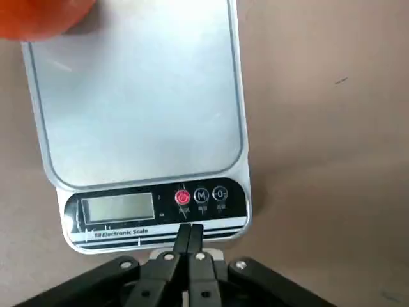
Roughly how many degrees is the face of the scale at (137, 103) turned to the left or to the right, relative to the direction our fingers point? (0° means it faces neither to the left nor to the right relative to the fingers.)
right by 3°

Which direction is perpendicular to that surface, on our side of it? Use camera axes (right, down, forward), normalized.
(0.04, 0.07, -1.00)

